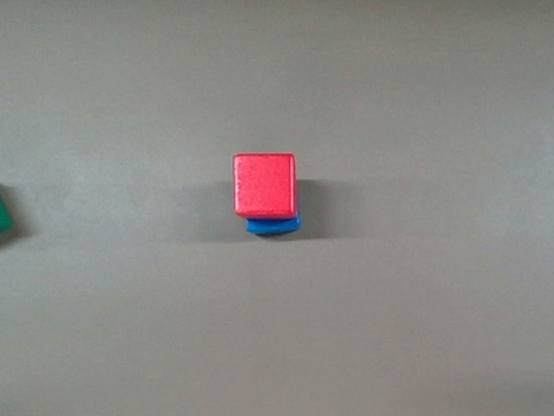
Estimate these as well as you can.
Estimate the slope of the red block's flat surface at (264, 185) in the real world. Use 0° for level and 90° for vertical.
4 degrees
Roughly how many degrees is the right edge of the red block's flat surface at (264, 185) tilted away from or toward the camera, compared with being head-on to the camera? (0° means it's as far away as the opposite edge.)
Toward by 6 degrees
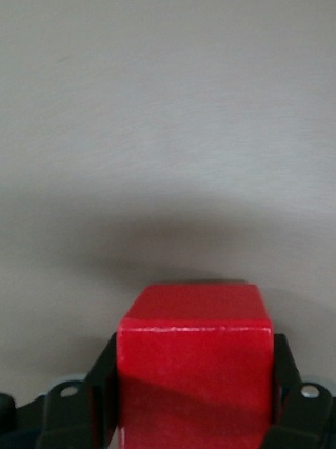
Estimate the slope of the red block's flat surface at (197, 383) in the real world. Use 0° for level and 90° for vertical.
2 degrees
